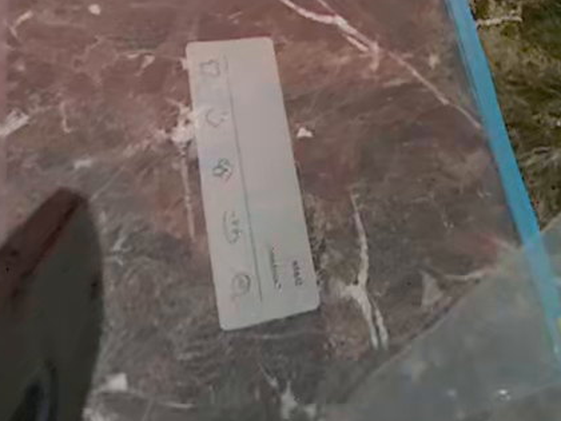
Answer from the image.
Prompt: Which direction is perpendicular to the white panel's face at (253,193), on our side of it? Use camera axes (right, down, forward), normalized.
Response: (0.27, -0.35, -0.90)

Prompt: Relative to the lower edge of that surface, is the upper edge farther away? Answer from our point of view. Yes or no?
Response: yes

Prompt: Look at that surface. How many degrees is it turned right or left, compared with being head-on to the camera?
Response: right by 15 degrees

